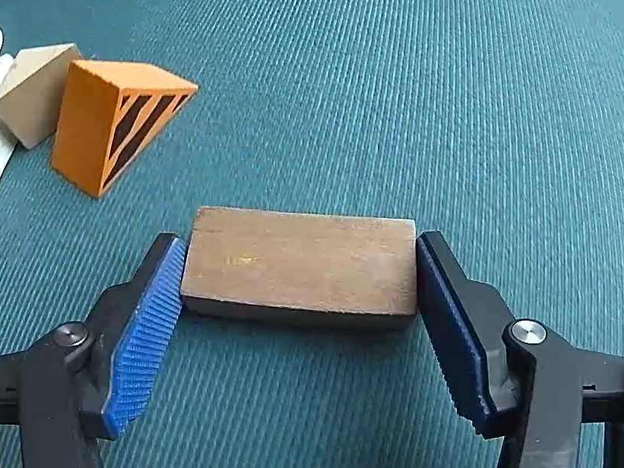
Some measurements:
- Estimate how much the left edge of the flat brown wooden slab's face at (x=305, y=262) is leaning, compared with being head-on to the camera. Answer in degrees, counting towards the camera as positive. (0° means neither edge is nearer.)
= -2
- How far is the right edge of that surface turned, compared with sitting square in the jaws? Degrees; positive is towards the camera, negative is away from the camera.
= 3
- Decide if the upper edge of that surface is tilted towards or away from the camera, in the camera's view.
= away from the camera
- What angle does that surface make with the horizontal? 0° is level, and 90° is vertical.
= 3 degrees
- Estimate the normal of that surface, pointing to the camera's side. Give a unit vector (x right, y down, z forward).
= [-0.03, -0.43, -0.90]
